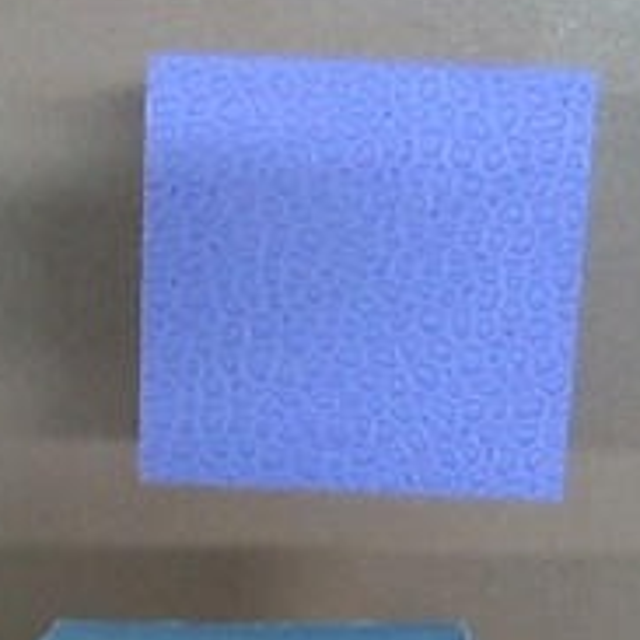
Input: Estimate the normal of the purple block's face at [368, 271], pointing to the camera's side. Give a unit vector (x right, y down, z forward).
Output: [-0.03, 0.12, -0.99]
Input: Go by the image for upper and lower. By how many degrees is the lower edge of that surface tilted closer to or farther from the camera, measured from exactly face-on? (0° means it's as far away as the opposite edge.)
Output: farther by 5°
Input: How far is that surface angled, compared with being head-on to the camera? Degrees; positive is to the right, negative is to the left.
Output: 0
